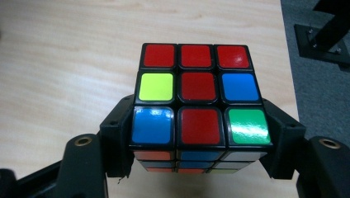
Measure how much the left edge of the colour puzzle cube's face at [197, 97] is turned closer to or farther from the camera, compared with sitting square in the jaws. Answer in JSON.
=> {"direction": "farther", "degrees": 1}
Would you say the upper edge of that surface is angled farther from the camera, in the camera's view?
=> Yes
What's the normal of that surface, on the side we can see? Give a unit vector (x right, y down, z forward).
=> x=-0.01, y=-0.47, z=-0.88
